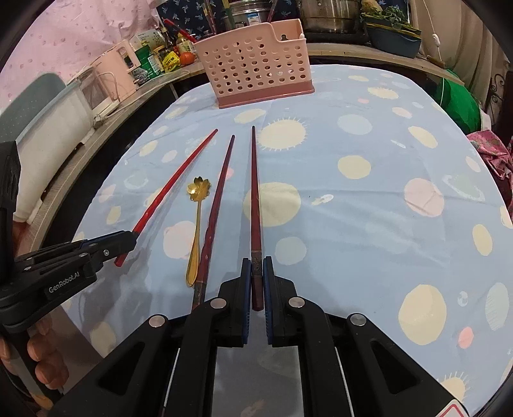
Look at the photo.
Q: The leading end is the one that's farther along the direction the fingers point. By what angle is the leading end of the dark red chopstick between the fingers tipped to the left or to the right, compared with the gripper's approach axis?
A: 2° to the left
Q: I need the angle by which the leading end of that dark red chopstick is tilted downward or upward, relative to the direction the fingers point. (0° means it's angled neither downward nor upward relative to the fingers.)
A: 30° upward
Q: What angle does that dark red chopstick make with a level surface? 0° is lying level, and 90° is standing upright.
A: 10°
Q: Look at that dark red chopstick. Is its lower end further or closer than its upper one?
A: Closer
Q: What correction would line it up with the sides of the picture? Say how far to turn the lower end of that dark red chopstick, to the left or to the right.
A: Turn it 2° to the left
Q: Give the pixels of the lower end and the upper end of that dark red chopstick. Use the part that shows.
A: [258, 311] and [253, 126]
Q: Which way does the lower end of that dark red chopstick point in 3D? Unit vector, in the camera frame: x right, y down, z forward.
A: x=0.02, y=0.68, z=-0.74
